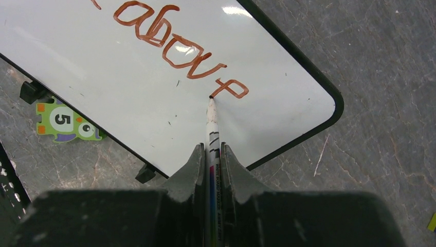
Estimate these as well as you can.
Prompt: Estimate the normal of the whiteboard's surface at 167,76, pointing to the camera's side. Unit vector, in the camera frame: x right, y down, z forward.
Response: x=-0.30, y=0.58, z=-0.76

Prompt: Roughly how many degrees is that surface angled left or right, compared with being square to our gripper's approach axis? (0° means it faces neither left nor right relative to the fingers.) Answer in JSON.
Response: {"direction": "left", "degrees": 18}

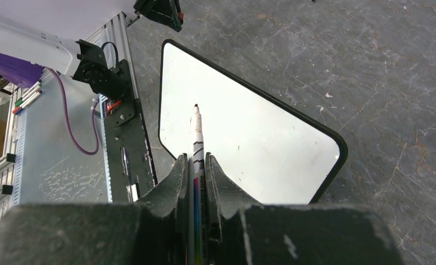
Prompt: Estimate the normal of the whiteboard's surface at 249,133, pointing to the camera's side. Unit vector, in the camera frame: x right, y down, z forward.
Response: x=-0.72, y=0.31, z=-0.62

